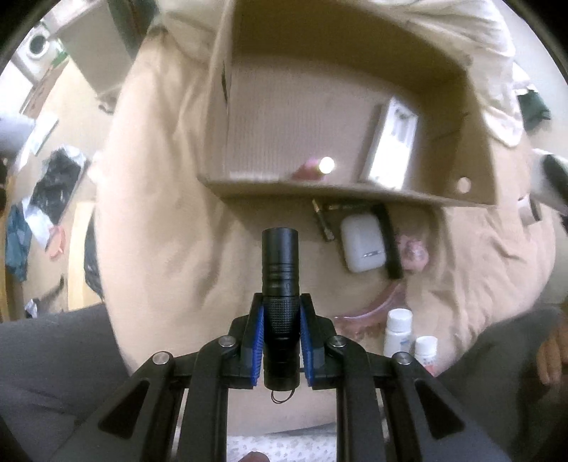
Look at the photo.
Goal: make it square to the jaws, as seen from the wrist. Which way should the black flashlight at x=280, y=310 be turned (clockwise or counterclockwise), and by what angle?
turn it clockwise by 1°
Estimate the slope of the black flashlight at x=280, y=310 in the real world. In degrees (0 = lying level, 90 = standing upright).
9°
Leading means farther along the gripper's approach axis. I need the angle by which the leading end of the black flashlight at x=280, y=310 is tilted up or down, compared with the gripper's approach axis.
up by 58°
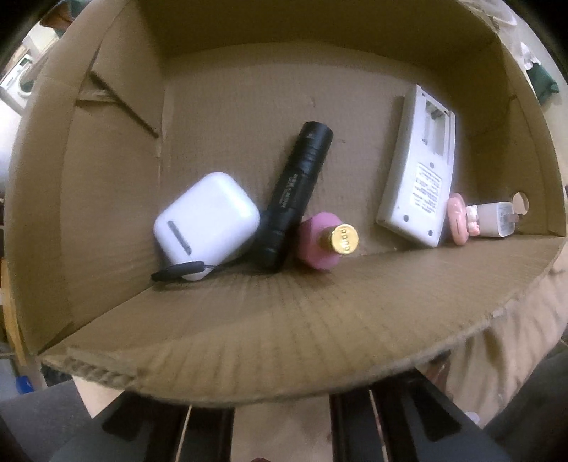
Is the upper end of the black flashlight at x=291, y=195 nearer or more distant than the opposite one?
more distant
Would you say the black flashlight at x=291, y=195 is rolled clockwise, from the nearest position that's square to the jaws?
yes
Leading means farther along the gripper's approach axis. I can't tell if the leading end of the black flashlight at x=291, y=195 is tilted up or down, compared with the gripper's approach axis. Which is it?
up
